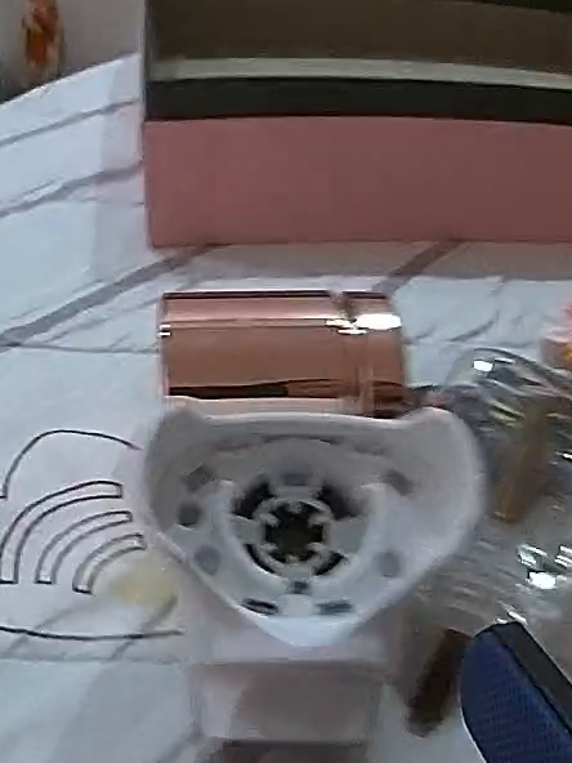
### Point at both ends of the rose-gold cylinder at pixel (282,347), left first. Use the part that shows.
(157,341) and (407,354)

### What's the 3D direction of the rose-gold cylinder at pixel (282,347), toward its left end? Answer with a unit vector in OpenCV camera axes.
x=-1.00, y=-0.05, z=-0.05

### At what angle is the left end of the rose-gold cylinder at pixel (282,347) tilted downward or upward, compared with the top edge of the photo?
Up by 3 degrees

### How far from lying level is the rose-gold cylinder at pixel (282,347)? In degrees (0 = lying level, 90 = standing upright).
2 degrees

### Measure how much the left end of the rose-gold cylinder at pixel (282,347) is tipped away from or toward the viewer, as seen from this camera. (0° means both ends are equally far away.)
Toward by 3 degrees

